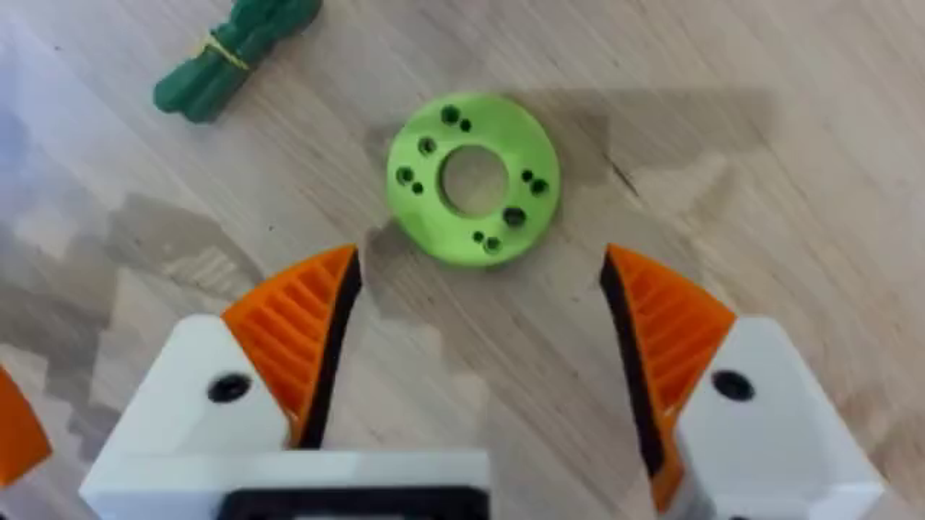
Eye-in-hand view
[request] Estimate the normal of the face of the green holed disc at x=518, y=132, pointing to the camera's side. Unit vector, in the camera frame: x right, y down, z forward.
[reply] (-0.06, 0.21, -0.98)
